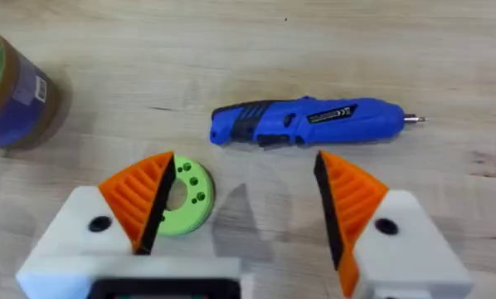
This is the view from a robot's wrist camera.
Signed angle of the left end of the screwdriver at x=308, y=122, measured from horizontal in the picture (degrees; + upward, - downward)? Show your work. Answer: Ends: left x=208, y=125; right x=425, y=119
Result: -2
